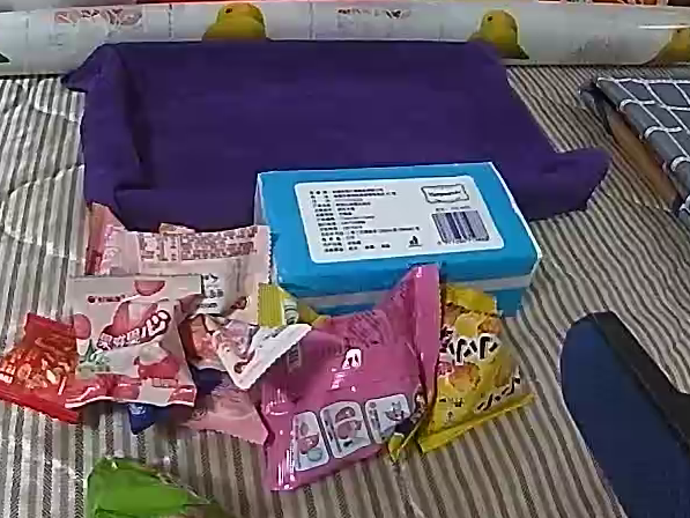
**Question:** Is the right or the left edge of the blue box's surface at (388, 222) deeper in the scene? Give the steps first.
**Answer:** Normal (right, down, forward): x=0.14, y=-0.67, z=-0.73
Result: The right edge

